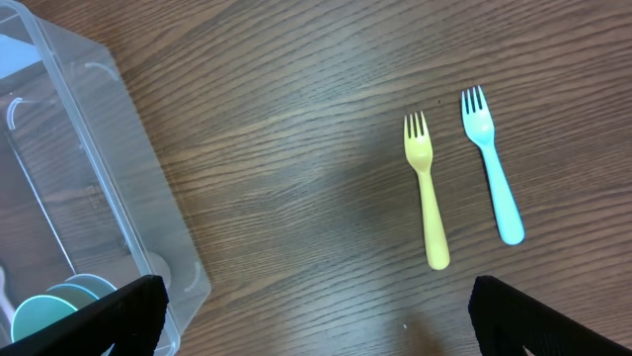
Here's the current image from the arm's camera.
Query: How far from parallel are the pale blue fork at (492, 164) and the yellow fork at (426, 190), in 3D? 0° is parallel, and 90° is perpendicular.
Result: 7 degrees.
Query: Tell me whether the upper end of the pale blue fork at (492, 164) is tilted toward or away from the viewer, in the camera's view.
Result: Toward the viewer.
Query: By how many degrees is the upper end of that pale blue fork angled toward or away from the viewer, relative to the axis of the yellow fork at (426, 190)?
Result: 3 degrees toward the viewer.
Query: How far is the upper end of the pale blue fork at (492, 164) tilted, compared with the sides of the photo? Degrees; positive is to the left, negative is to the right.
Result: 17
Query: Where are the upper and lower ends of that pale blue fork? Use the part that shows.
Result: (468, 89) and (517, 244)
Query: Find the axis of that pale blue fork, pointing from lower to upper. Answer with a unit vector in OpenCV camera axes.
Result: [-0.35, -0.93, -0.10]
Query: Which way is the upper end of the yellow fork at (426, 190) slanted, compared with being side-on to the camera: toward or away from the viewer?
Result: Toward the viewer.
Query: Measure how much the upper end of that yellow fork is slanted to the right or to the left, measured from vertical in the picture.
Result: 11 degrees to the left.
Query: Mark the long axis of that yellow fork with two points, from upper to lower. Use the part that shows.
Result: (411, 114) and (441, 269)
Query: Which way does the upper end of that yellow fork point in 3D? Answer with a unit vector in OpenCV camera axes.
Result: [-0.22, -0.97, -0.11]
